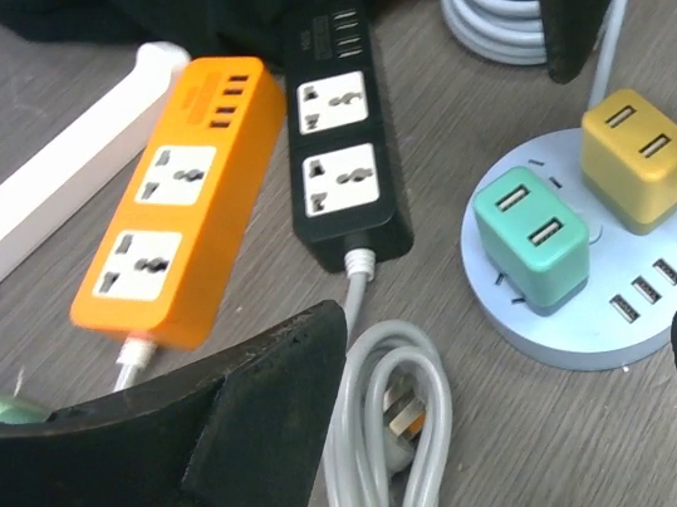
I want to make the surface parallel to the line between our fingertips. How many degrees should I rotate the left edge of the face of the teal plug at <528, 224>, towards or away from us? Turn it towards us by 4 degrees.
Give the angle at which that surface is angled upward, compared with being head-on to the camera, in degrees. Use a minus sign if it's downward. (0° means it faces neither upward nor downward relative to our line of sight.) 28
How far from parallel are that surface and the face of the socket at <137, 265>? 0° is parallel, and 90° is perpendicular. 1 degree.
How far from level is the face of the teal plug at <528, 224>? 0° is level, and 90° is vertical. 2 degrees.
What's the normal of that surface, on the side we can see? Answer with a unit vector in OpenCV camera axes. [-0.36, -0.41, -0.84]
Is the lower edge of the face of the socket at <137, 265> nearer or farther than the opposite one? Nearer.
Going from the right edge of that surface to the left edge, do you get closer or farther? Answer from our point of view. Farther.
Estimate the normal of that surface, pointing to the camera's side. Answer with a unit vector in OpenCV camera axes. [-0.37, -0.41, -0.84]
